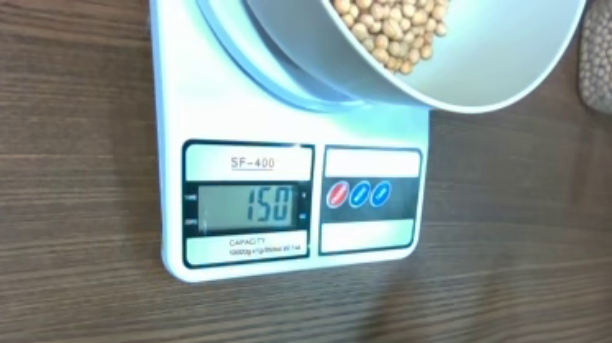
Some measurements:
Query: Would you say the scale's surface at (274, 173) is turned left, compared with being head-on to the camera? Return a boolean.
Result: false
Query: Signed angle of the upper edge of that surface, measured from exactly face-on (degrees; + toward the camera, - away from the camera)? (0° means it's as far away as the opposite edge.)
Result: 4
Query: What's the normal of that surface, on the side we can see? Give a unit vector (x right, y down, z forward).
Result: [0.56, 0.05, -0.83]
